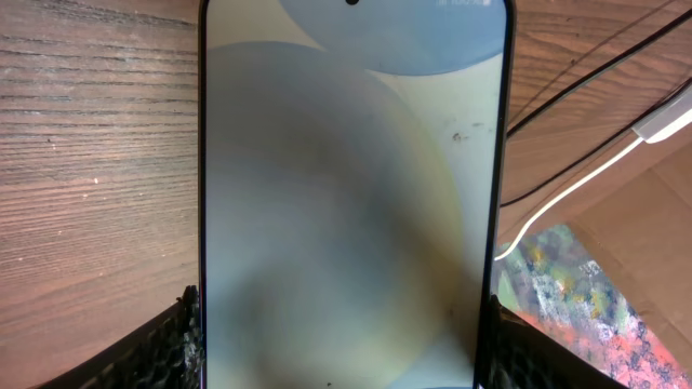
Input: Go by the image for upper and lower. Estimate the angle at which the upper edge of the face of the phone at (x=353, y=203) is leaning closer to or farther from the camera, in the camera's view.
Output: Closer by 14 deg
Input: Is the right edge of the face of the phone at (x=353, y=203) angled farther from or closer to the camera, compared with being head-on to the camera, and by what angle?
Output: Farther by 4 deg
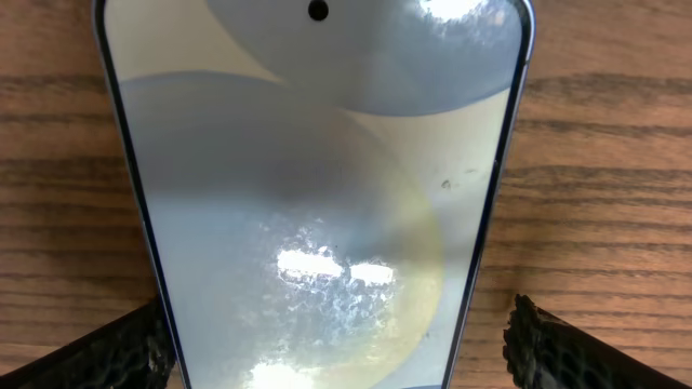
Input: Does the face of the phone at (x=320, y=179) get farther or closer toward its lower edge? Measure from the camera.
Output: Farther
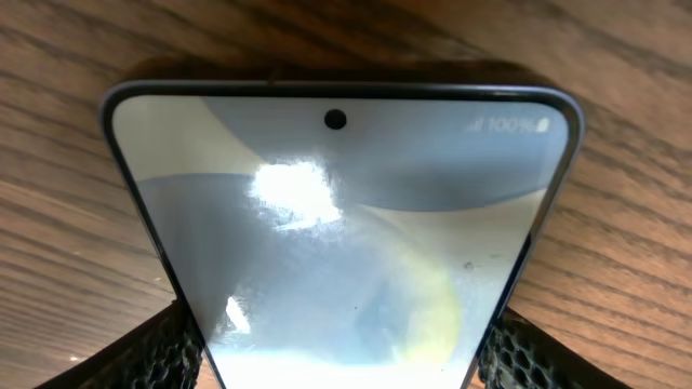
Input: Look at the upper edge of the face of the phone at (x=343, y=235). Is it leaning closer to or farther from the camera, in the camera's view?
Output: Closer
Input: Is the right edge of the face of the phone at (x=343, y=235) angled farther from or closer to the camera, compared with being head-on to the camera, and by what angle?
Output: Closer by 3 deg
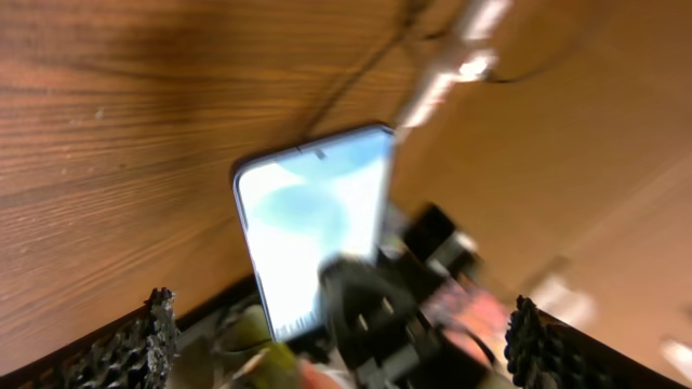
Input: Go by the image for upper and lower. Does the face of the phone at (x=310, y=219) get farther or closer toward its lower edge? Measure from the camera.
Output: Farther
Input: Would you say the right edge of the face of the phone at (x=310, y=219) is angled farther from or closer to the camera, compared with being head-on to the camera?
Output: Farther
